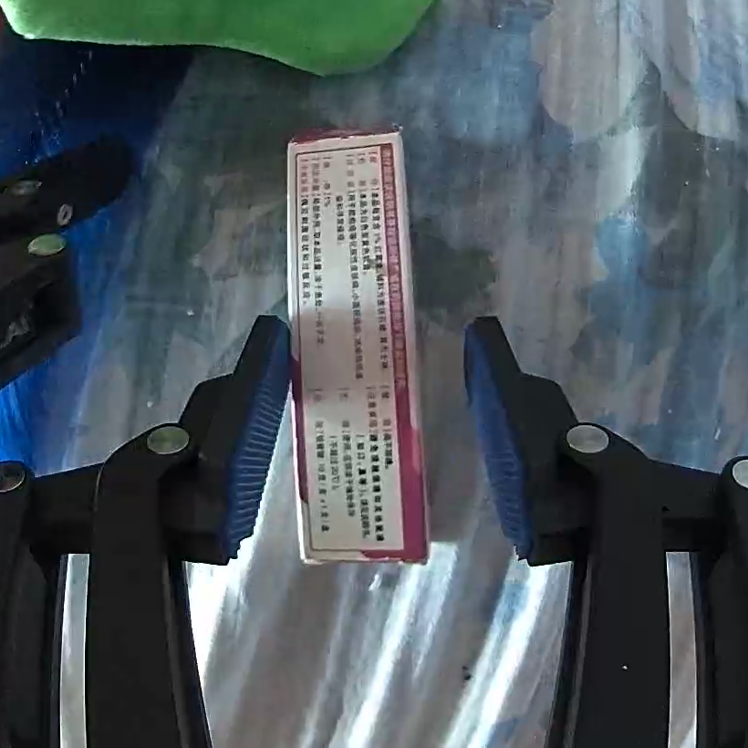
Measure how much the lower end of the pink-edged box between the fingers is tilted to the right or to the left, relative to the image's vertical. 2° right
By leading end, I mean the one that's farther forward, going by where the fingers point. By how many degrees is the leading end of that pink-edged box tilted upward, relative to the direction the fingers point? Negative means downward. 47
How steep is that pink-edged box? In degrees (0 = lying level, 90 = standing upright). 9°
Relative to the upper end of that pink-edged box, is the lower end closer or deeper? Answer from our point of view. Closer
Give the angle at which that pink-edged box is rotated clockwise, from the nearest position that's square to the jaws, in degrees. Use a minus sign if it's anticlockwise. -3
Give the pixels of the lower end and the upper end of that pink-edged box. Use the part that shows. x=361, y=566 and x=348, y=129
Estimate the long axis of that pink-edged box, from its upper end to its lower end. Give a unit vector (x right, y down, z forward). (0.04, 0.99, -0.15)
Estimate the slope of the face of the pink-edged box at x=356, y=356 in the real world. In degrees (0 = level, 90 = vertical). 8°
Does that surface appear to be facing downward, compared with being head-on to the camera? No
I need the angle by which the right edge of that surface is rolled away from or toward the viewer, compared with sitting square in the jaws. 10° toward
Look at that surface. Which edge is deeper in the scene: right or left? Left
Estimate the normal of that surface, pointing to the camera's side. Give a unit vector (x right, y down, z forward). (-0.18, -0.13, -0.98)
